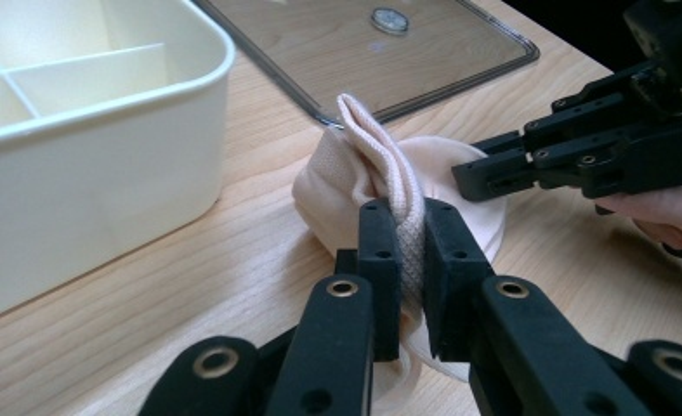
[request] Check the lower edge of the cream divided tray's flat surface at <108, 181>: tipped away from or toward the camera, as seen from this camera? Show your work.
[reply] Normal (right, down, forward): x=0.67, y=0.70, z=-0.27
Result: away
